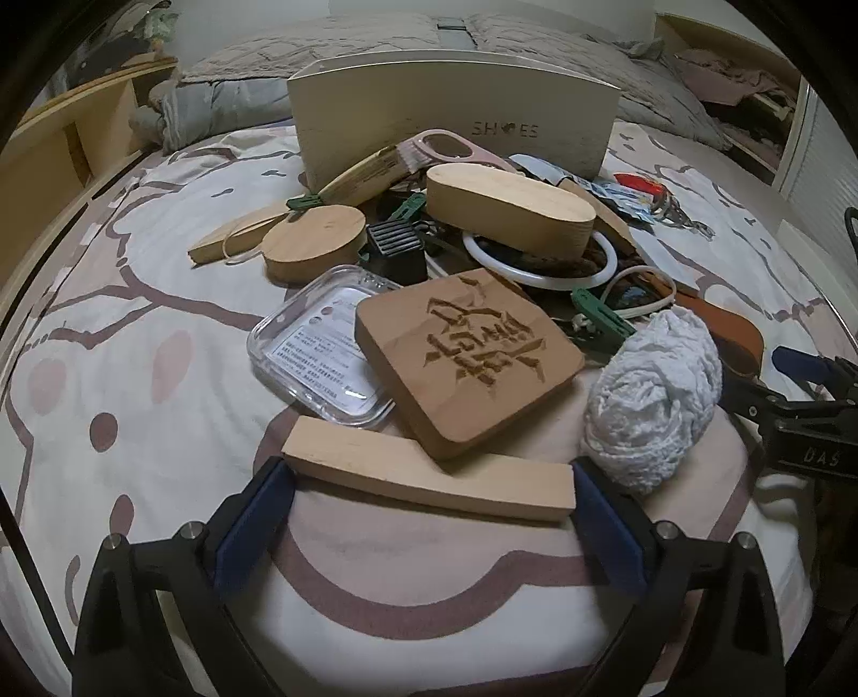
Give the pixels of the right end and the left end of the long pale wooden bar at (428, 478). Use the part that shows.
(576, 501) and (284, 441)
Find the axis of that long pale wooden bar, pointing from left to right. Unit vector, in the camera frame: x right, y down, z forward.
[0.98, 0.18, -0.11]
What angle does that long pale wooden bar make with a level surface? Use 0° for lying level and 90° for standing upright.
1°
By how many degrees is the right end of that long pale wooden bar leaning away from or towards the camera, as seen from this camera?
Towards by 2°
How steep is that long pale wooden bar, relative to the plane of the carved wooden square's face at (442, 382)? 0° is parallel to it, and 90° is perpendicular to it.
10°
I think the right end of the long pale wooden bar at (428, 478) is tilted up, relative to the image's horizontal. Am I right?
No
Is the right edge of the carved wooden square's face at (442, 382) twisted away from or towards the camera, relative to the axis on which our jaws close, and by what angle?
Away by 10°
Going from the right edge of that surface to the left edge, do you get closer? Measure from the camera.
Yes
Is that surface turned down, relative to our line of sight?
No
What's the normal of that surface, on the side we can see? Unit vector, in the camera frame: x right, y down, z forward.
[0.20, -0.60, -0.77]
